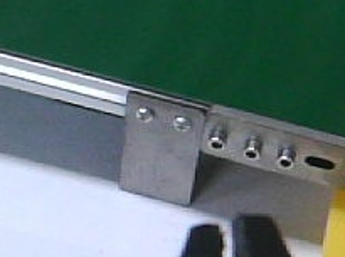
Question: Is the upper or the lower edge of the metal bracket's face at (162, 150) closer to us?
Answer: the upper edge

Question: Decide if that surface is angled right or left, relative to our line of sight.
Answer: left

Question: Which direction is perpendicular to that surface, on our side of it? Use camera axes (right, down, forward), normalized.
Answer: x=-0.25, y=0.75, z=-0.61

